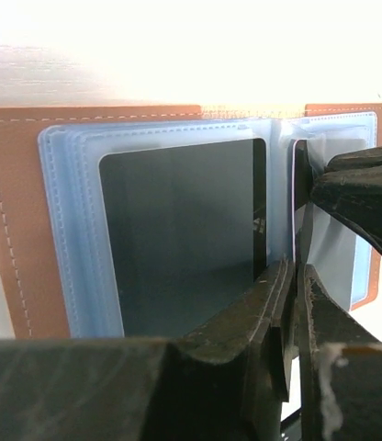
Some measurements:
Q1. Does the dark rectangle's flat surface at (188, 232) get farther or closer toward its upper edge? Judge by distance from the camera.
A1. closer

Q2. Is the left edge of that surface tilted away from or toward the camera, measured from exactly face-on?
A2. toward

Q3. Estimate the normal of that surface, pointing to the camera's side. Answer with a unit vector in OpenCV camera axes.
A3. (0.43, 0.23, -0.87)

